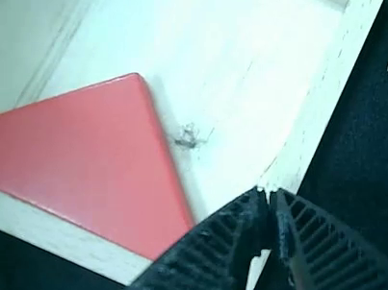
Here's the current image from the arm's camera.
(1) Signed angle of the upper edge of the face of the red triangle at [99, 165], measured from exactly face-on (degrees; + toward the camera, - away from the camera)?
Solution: 0
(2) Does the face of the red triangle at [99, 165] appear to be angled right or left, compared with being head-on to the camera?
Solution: Left
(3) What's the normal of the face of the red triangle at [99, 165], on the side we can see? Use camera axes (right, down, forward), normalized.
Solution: x=-0.16, y=-0.04, z=-0.99
